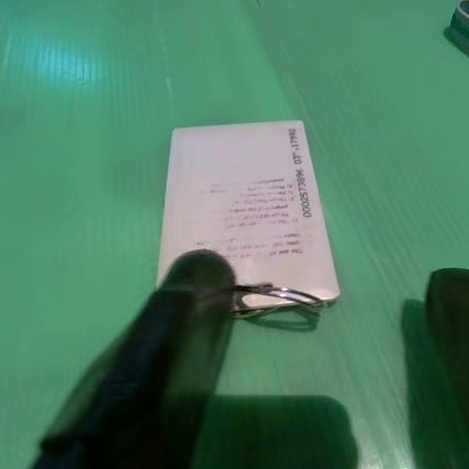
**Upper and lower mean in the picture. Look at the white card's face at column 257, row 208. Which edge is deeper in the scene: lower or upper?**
The upper edge

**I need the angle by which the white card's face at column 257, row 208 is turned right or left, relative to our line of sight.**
2° left

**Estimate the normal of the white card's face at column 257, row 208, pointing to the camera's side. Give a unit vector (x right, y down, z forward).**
(-0.08, -0.60, -0.79)

